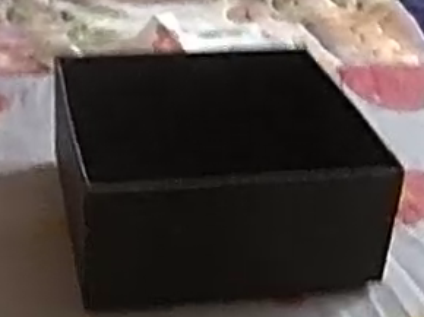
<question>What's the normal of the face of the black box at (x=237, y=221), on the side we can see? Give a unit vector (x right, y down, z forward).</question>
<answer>[0.20, 0.49, -0.85]</answer>
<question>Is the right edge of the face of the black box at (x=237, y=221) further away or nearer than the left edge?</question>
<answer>Further away</answer>
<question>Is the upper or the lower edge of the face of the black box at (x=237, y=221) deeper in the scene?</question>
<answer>Lower</answer>
